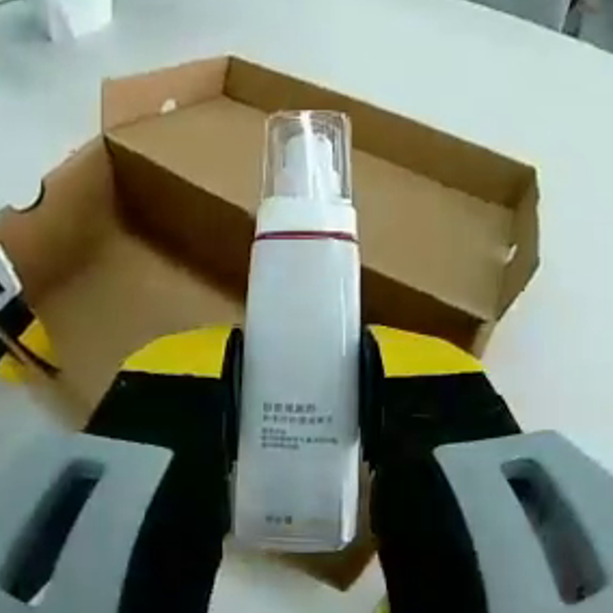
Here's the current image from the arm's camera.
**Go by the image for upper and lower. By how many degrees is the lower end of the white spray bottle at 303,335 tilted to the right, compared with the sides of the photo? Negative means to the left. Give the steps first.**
Ends: lower 292,551; upper 308,112
Result: -2

